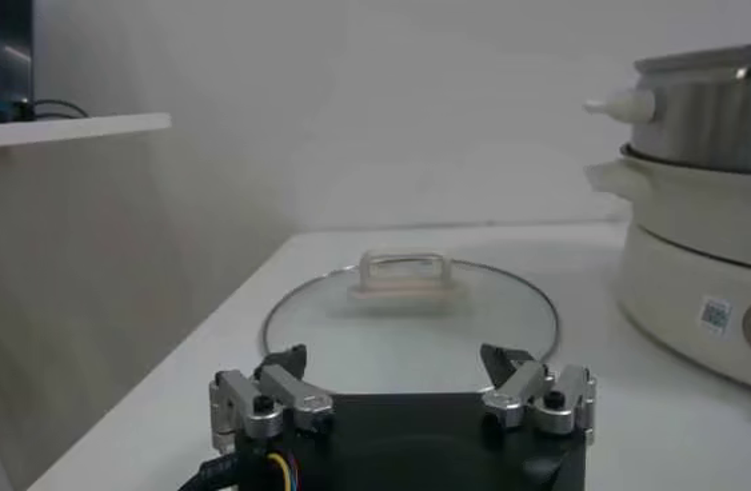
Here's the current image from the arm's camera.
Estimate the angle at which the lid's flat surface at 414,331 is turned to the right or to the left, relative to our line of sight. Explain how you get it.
Normal (right, down, forward): x=-0.09, y=-0.94, z=-0.32
Result: 6° to the left
